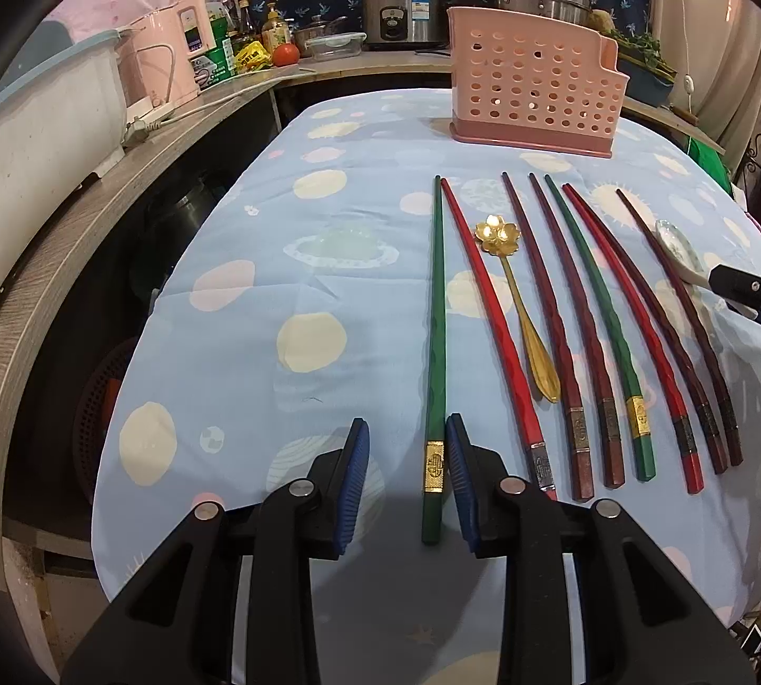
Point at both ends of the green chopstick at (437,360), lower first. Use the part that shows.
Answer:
(430,544) and (436,175)
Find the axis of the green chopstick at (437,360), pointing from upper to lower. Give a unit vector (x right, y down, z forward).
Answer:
[-0.11, 0.84, -0.53]
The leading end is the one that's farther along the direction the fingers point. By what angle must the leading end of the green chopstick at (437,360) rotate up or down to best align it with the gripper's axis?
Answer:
turn it down by 42 degrees
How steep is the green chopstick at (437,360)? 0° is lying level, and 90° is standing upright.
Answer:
0 degrees
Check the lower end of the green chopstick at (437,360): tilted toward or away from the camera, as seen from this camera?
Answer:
toward the camera
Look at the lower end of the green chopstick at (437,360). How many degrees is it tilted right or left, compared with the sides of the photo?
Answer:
left by 1 degree
